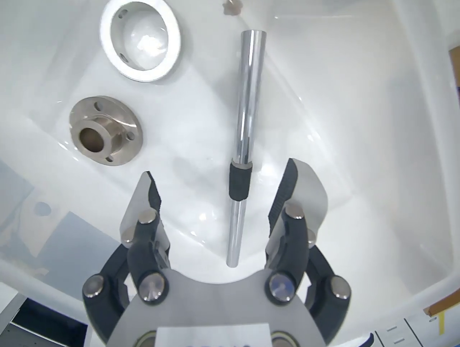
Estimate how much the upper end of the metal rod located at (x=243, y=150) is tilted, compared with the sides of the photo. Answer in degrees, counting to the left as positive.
-6
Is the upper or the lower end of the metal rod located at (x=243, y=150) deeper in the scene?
lower
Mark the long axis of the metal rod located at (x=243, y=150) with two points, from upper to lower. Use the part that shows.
(x=254, y=29) and (x=231, y=267)
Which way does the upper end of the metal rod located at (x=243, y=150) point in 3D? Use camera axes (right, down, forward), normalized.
[0.06, -0.85, -0.53]
